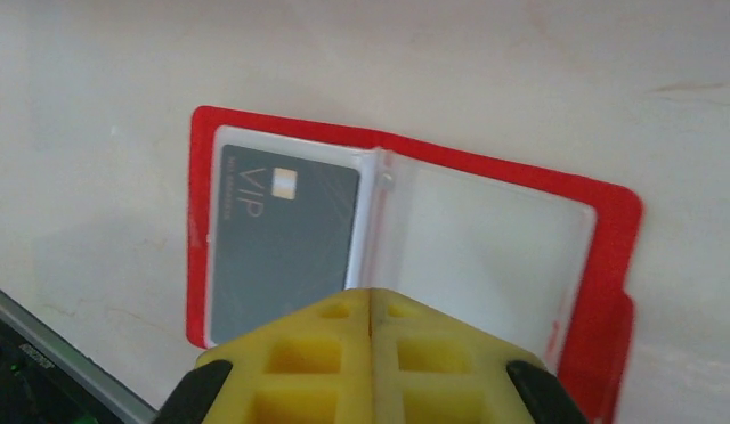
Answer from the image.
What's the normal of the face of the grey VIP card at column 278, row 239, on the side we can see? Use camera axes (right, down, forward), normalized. [-0.44, 0.24, -0.86]
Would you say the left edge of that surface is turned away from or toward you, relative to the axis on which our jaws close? Away.
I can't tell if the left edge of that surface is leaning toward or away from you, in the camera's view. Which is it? Away.
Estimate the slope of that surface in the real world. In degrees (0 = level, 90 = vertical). 5°.
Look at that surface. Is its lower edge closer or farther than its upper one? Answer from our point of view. Farther.
